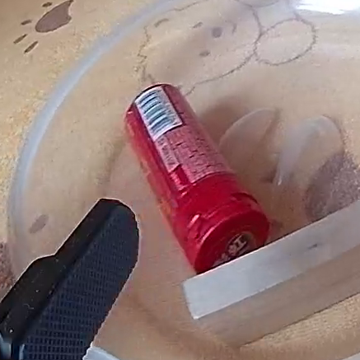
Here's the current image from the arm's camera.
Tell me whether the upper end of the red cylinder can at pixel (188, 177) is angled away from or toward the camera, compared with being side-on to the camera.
Away from the camera
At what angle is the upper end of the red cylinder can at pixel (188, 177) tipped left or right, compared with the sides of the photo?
Left by 29°
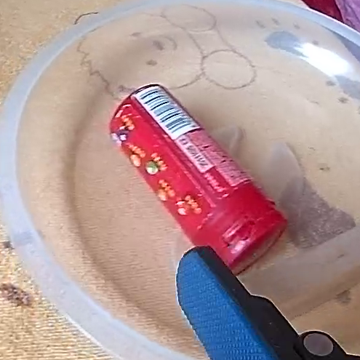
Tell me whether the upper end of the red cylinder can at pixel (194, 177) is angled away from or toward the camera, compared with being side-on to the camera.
Away from the camera
